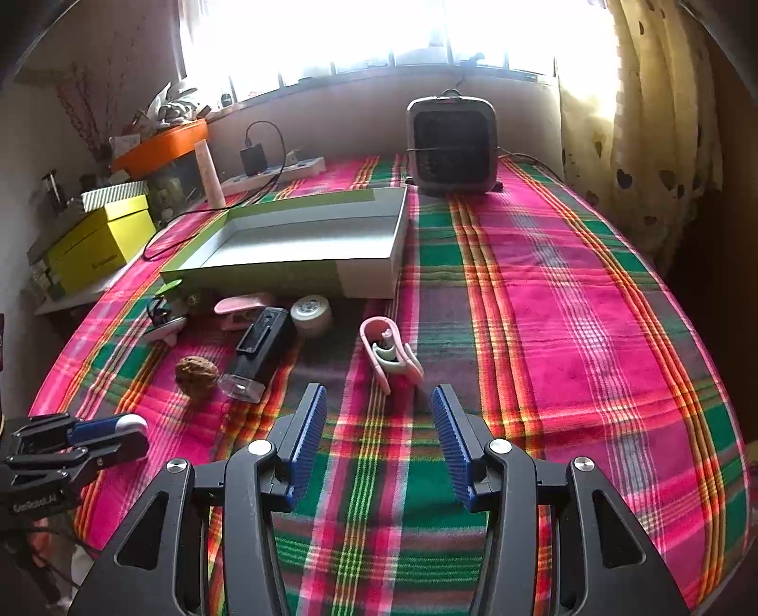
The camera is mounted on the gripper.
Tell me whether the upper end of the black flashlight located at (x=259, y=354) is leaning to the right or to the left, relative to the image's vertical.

Right

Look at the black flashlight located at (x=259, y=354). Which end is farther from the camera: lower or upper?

Upper

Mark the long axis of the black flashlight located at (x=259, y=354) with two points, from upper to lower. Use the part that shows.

(x=285, y=308) and (x=236, y=400)

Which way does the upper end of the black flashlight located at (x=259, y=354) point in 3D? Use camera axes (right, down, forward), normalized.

(0.18, -0.66, 0.73)

